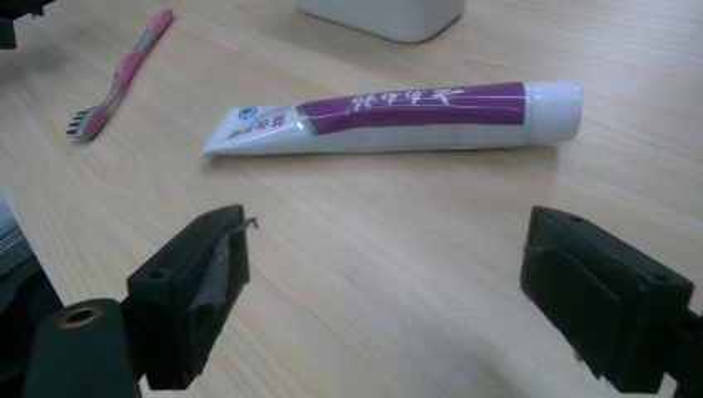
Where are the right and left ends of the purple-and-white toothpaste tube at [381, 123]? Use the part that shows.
[581, 110] and [198, 135]

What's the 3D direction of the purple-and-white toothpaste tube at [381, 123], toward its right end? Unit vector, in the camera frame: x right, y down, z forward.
(0.95, 0.00, -0.30)

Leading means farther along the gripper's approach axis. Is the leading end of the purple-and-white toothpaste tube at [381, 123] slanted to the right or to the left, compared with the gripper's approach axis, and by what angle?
to the left by 73 degrees

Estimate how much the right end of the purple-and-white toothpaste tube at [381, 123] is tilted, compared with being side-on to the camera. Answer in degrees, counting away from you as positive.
-16

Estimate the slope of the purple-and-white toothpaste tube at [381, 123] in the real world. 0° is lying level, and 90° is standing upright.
4 degrees

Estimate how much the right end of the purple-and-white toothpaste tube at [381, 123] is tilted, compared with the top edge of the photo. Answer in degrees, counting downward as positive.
-4

